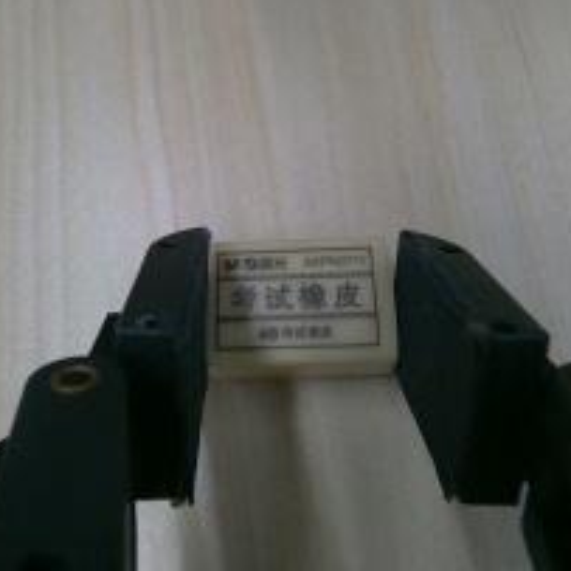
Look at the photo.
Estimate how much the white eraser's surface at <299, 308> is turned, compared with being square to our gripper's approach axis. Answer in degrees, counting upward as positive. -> 35
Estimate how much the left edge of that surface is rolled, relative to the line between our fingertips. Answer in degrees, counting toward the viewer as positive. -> -7
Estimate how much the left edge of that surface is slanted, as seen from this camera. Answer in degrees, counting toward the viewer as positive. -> -1
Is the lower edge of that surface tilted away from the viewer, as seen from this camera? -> no
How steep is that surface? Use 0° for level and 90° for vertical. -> 3°
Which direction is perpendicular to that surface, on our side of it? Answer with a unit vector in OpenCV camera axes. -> x=-0.04, y=-0.22, z=-0.98
